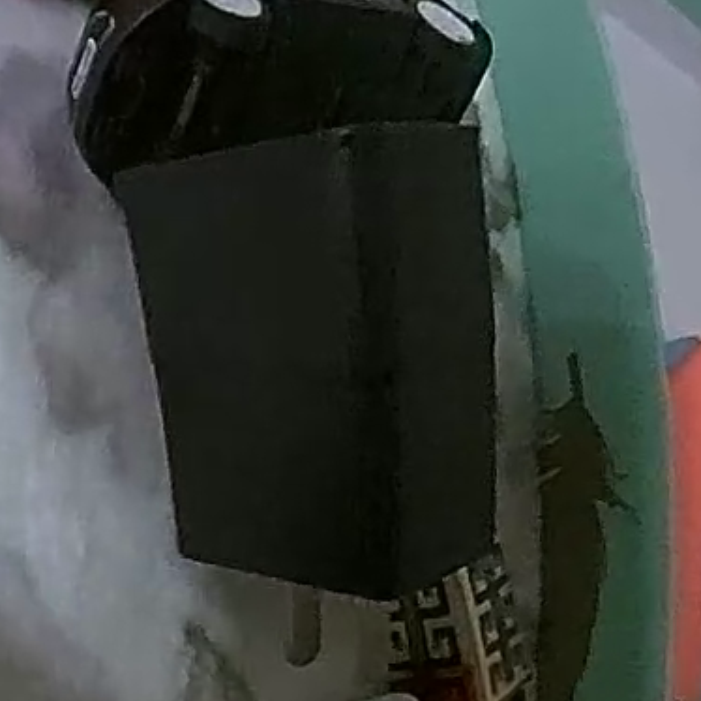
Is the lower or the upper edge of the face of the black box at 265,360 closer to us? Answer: Upper.
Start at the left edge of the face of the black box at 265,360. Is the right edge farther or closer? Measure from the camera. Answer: Closer.
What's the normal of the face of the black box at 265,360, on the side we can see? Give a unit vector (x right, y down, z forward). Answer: x=-0.60, y=0.18, z=-0.78
